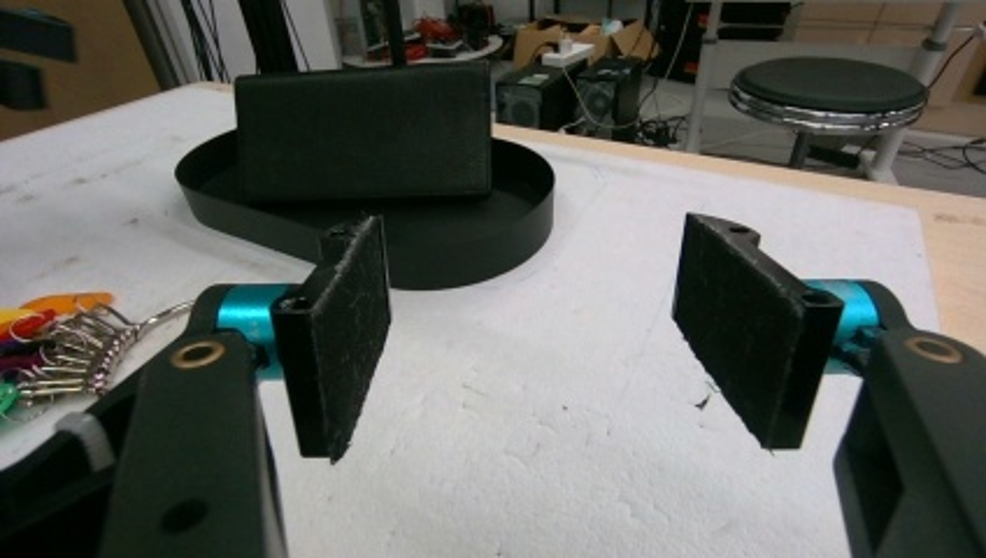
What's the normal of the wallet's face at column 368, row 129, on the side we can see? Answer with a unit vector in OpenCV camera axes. x=-0.10, y=0.08, z=-0.99
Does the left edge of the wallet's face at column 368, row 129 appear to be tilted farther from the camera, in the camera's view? yep
